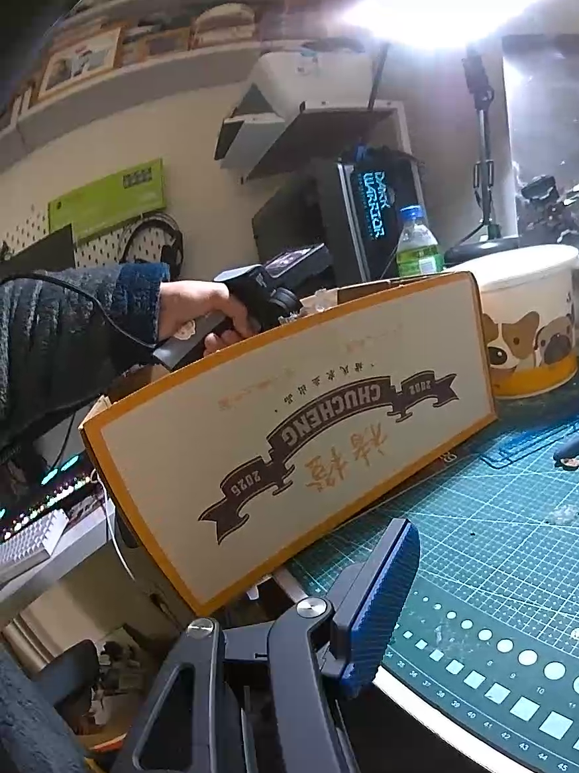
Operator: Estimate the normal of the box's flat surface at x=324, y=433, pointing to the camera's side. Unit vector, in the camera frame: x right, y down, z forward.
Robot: [0.35, 0.10, -0.93]
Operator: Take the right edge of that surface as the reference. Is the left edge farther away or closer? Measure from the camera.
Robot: Closer.
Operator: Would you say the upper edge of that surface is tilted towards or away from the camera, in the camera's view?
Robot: Towards the camera.
